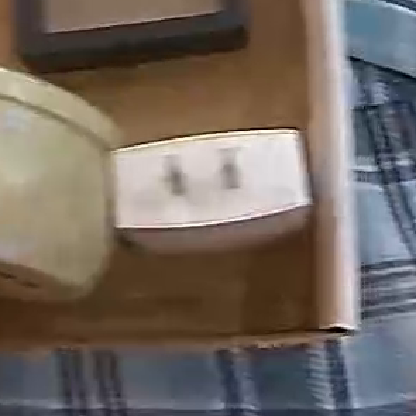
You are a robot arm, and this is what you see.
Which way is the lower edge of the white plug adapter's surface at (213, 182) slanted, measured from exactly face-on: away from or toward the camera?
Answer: Toward the camera
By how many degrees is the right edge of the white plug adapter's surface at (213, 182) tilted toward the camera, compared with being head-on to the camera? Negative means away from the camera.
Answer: 5
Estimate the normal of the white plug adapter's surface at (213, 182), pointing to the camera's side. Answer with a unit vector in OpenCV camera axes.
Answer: (-0.08, -0.14, -0.99)
